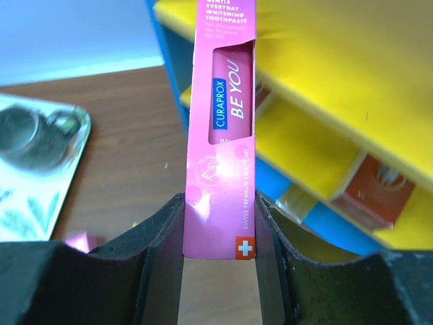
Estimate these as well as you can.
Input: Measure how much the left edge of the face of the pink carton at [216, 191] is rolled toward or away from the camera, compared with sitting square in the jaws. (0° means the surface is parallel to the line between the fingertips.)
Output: 2° away
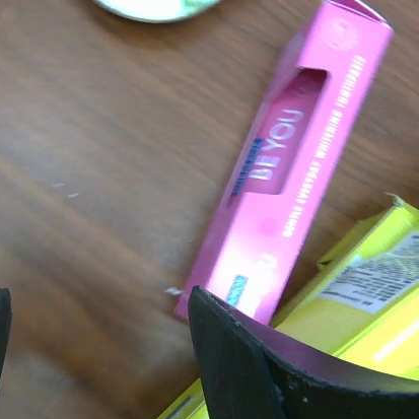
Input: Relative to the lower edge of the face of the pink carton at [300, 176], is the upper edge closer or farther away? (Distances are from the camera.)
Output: farther away
